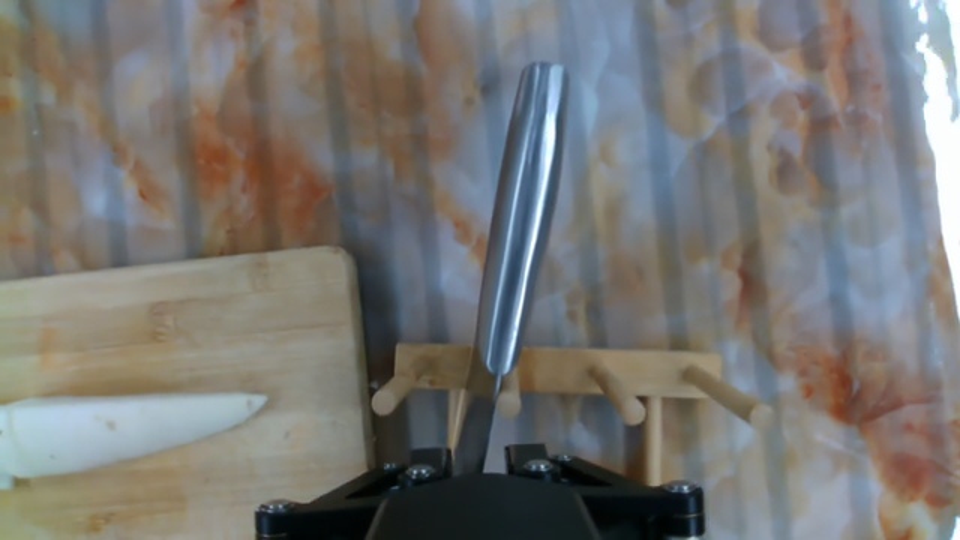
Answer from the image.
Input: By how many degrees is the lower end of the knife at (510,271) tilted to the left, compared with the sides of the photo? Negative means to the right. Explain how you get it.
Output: Ends: lower (469,476); upper (551,63)
Result: 11
